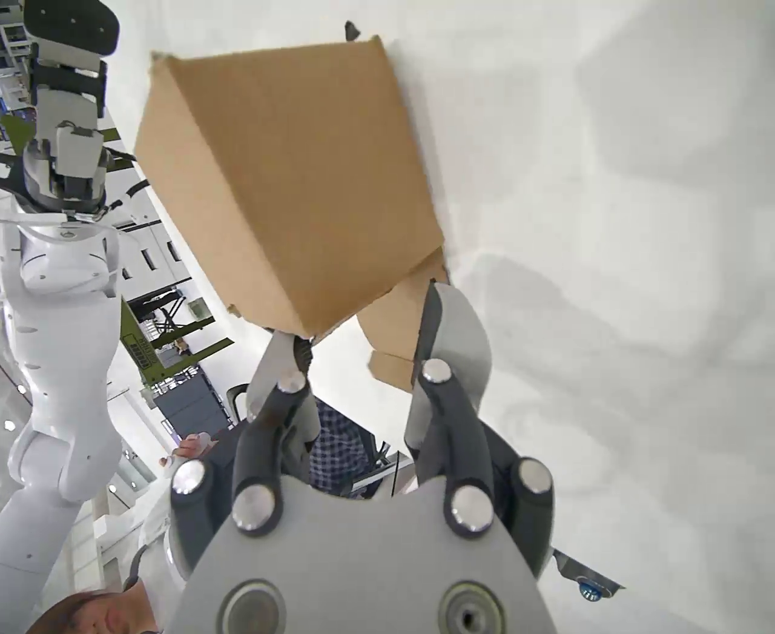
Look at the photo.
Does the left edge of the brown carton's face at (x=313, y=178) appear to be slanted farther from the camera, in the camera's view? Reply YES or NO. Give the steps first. Normal (right, down, forward): (0.63, 0.12, -0.77)
Result: NO
